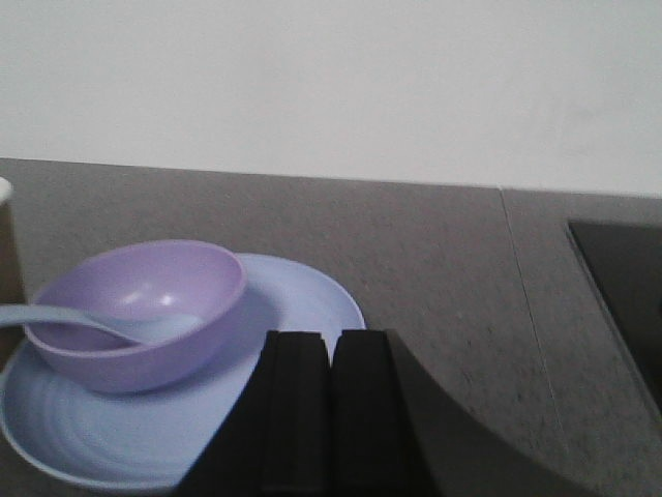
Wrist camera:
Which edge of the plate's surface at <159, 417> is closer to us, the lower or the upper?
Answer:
Lower
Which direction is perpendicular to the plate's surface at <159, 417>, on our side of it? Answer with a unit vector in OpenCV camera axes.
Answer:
[-0.01, -0.88, -0.48]
